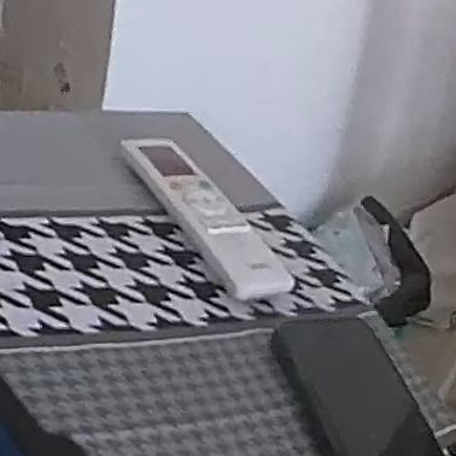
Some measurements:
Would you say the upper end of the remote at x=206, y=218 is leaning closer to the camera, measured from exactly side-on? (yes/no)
No
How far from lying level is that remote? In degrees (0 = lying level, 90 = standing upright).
0 degrees
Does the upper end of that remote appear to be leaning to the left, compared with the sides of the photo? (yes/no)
Yes
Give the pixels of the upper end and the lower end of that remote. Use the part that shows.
x=131, y=132 and x=276, y=308
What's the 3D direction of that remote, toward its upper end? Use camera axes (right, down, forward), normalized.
[-0.51, -0.53, 0.68]
